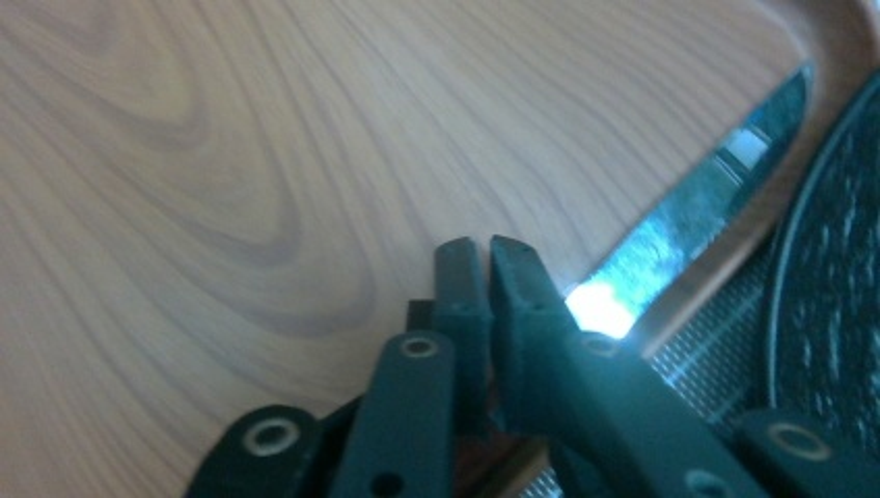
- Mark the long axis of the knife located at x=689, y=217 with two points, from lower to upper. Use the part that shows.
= x=585, y=332 and x=822, y=71
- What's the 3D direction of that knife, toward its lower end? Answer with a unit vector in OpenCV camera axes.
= x=-0.69, y=0.73, z=-0.05
